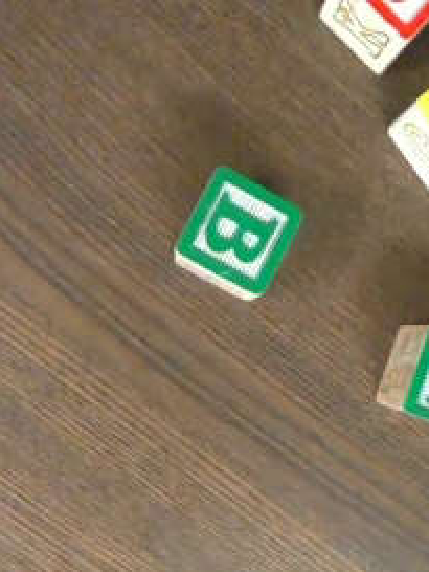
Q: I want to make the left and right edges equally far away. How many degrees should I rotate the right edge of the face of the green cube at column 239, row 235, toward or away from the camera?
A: Turn it 3 degrees toward the camera
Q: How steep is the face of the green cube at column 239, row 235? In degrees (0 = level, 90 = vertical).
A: 3 degrees
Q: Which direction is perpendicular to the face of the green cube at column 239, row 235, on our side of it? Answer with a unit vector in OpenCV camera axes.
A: [0.02, -0.04, -1.00]
